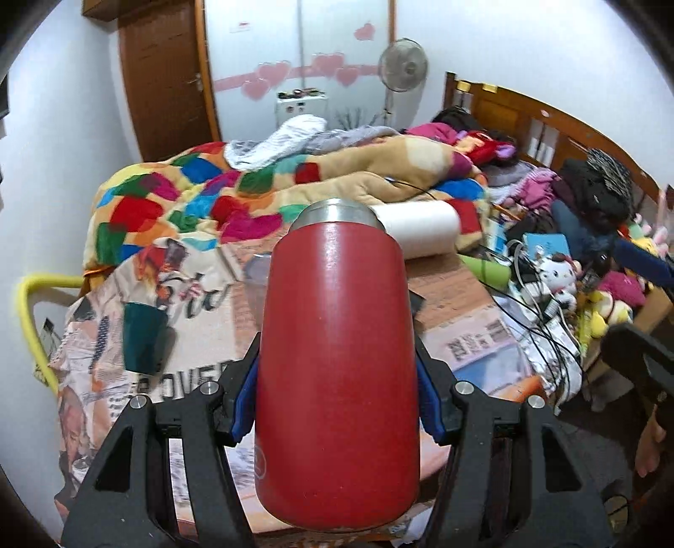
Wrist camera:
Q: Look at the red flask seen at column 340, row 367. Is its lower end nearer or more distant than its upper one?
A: Nearer.
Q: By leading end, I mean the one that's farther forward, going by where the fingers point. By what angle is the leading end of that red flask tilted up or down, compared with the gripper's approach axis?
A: Up by 45°.
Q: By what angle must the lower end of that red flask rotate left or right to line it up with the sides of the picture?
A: Turn it right by 2°.
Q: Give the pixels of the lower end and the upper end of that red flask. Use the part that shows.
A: column 334, row 531 and column 345, row 198
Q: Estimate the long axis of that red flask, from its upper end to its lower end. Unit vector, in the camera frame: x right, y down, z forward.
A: (-0.04, 0.88, -0.48)
